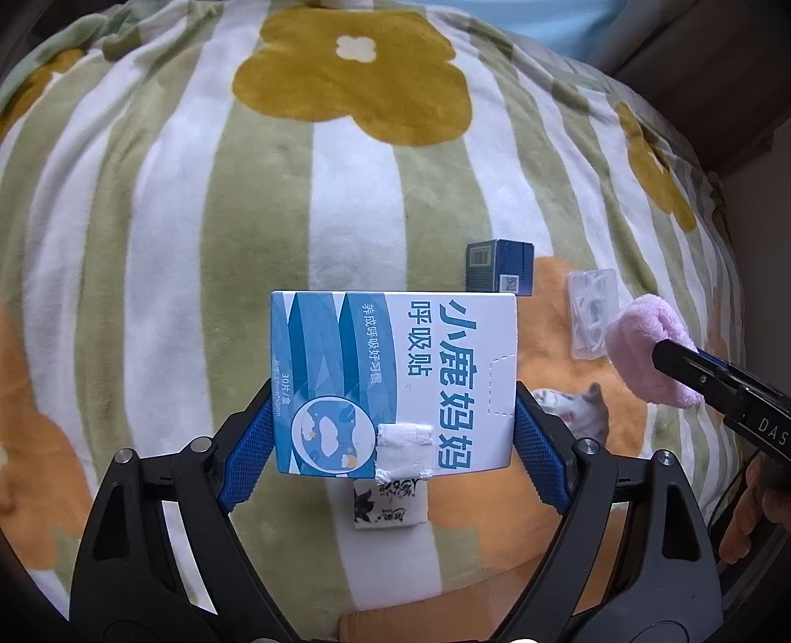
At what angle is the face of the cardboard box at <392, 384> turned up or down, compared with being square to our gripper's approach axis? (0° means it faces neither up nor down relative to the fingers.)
up by 21°
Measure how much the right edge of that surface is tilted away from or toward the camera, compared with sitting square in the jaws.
away by 3°
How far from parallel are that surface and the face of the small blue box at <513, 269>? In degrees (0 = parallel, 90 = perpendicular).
16°
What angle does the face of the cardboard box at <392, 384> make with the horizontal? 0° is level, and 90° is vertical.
12°
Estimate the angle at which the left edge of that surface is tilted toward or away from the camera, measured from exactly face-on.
toward by 3°
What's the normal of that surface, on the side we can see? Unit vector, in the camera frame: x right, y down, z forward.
x=0.07, y=-0.04, z=-1.00
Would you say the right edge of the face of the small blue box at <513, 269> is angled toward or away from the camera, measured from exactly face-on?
away
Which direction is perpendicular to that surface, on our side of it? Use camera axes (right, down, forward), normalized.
x=0.30, y=0.11, z=-0.95
